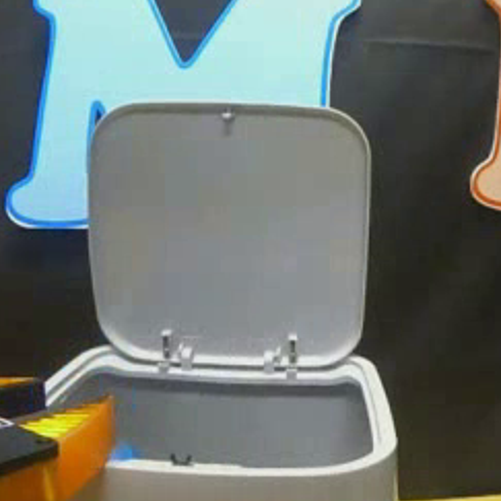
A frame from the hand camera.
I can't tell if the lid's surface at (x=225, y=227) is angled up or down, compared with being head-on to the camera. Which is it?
down
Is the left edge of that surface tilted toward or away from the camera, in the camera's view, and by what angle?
8 deg away from the camera
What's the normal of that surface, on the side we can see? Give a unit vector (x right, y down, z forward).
[-0.10, 0.21, -0.97]
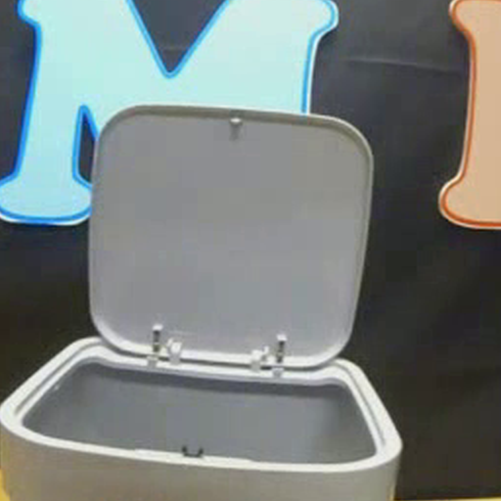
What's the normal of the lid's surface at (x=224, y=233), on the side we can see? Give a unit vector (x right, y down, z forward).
[0.00, 0.19, -0.98]
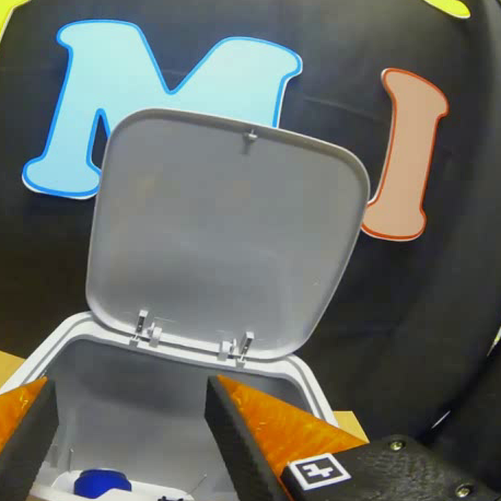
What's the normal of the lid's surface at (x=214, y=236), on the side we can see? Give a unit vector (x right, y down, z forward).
[0.13, 0.32, -0.94]
